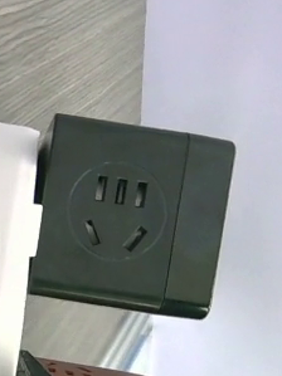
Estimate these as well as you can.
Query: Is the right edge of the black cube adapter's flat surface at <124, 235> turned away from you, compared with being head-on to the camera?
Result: yes
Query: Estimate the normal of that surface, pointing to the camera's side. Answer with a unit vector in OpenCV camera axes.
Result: (0.31, -0.19, -0.93)
